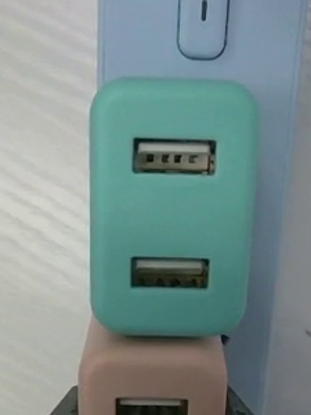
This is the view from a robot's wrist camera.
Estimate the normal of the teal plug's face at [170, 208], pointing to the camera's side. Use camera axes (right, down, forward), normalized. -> x=-0.01, y=0.12, z=-0.99
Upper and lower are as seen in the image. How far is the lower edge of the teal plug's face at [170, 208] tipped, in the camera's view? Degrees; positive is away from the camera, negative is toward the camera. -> 7
